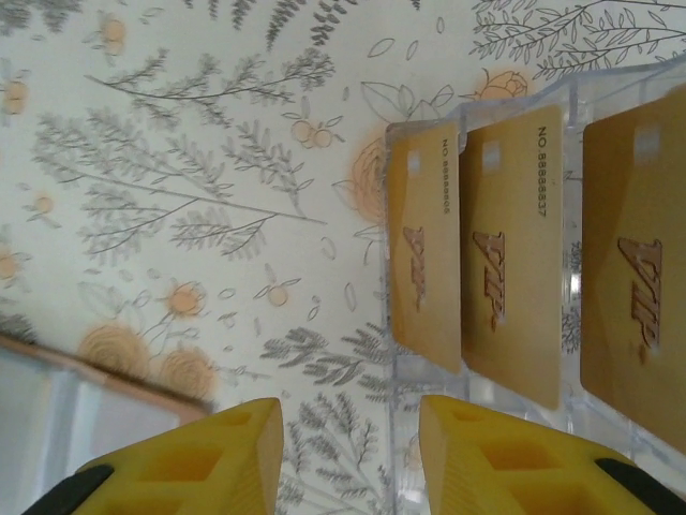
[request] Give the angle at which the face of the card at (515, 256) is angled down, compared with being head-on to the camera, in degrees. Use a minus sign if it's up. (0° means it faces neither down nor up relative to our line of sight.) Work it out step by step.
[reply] Normal (right, down, forward): (-0.95, 0.05, -0.30)
Result: 4
